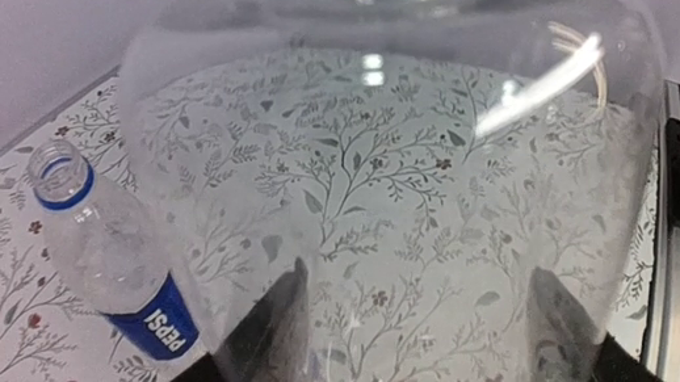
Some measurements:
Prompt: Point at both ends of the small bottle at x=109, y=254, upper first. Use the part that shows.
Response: x=45, y=143 and x=187, y=356

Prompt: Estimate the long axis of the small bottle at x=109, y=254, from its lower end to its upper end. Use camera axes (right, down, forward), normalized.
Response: (-0.13, -0.72, -0.68)

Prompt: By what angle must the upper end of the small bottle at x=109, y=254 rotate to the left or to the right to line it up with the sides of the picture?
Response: Turn it 34° right.

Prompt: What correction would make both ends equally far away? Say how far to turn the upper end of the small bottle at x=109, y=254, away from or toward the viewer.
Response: Turn it 43° away from the viewer.

